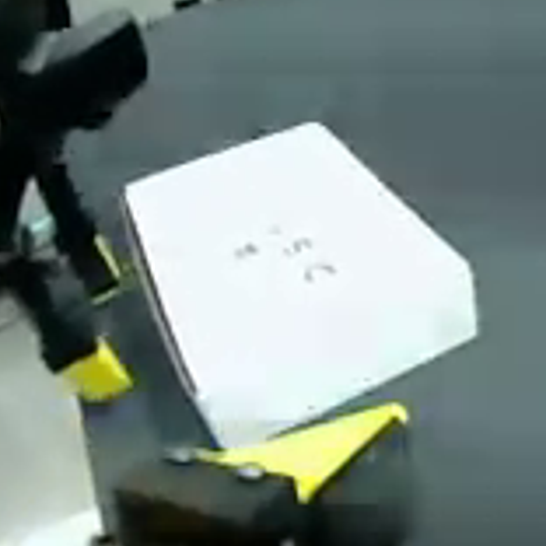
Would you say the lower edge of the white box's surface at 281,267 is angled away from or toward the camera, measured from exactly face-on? toward
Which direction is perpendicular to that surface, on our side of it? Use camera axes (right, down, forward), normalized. [-0.23, -0.78, -0.58]
